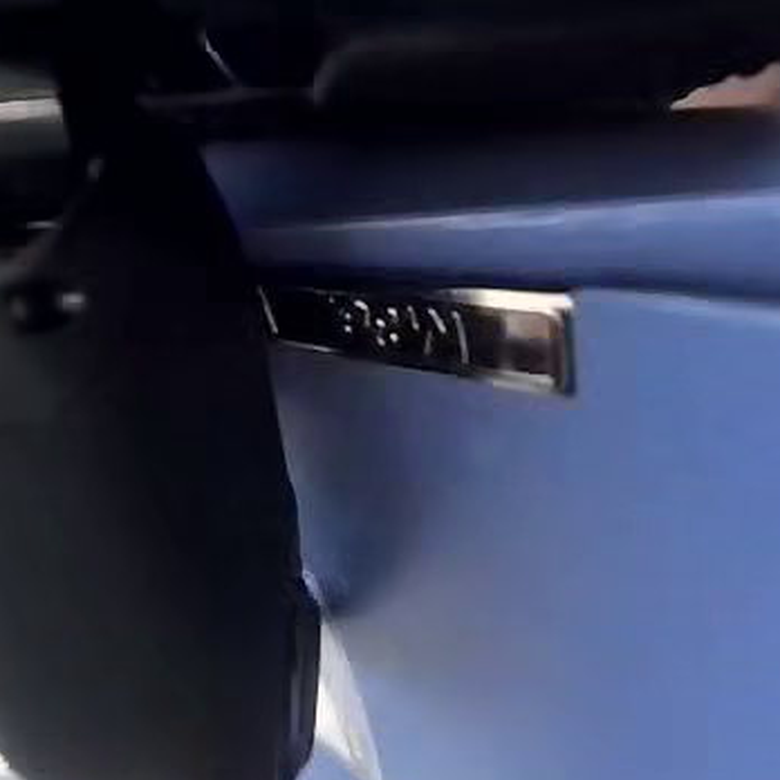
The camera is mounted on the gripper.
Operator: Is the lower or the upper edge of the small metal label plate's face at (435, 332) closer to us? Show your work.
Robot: Normal (right, down, forward): [-0.44, 0.57, -0.69]
Result: upper
